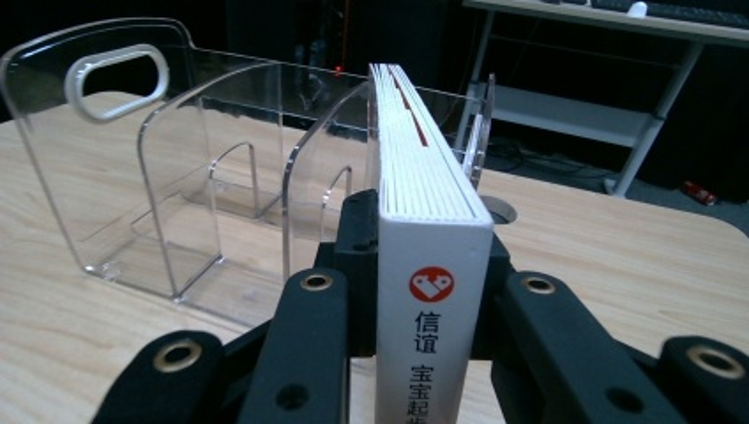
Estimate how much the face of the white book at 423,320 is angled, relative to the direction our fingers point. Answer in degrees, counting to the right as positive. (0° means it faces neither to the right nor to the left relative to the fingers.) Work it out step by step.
Normal (right, down, forward): [0.03, 0.40, -0.91]
Fingers: [-0.01, -0.31, 0.95]
Result: 1

